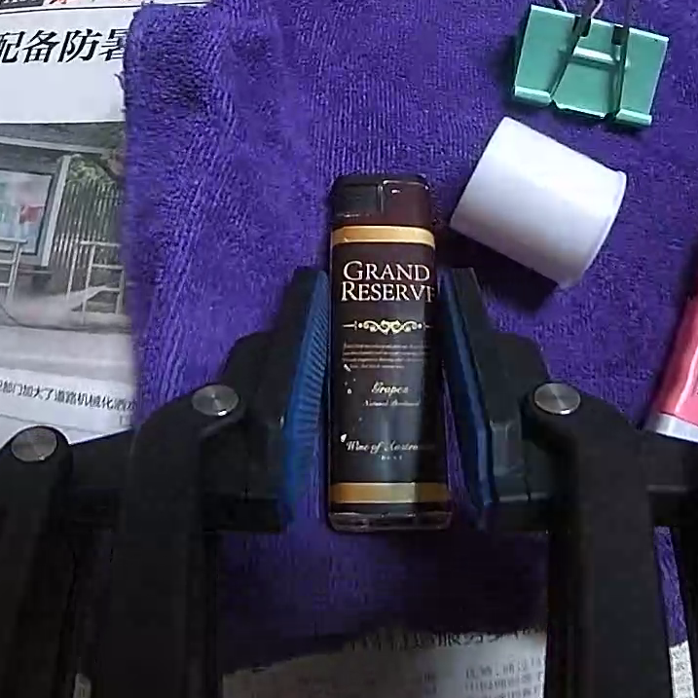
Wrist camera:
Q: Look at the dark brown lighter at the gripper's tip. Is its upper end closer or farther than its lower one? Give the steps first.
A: Ends: upper [381, 175]; lower [389, 530]
Axis, lower to upper (right, down, forward): [0.00, -0.97, 0.23]
Result: farther
